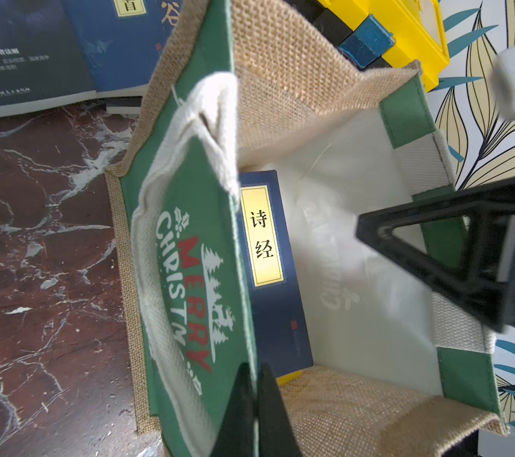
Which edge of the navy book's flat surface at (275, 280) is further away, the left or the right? Right
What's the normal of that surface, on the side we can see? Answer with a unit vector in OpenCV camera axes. [0.32, -0.17, -0.93]
